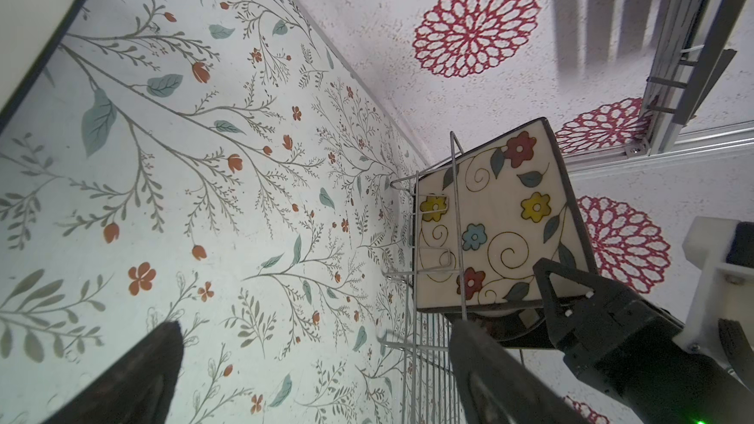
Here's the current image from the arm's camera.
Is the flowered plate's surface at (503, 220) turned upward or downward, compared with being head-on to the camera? up
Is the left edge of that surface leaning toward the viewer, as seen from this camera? no
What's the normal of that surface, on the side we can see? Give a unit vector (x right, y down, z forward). [-0.72, -0.38, -0.58]
